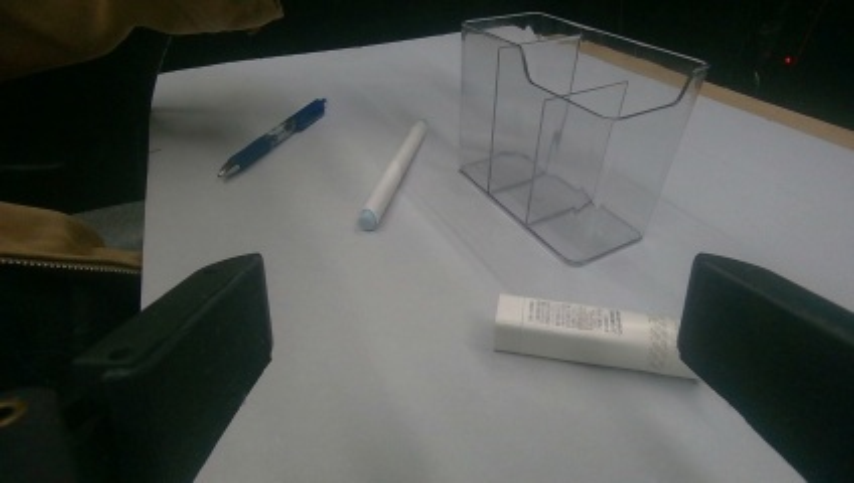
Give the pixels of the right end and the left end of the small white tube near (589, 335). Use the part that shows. (697, 351) and (495, 321)
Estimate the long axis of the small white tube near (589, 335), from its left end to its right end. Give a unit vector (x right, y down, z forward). x=0.97, y=0.11, z=-0.23
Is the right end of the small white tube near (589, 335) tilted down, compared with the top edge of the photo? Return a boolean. True
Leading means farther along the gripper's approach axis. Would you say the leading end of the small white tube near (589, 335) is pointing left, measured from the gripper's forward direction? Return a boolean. True
